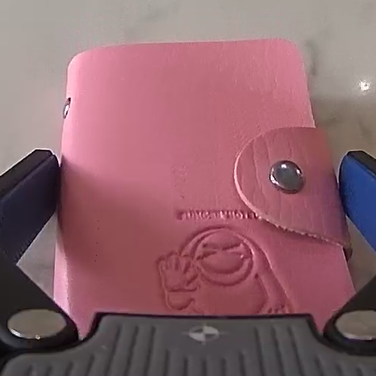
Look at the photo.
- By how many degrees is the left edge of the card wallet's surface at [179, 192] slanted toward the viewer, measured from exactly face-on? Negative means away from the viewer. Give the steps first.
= Normal (right, down, forward): [-0.04, -0.40, -0.92]
Result: -3
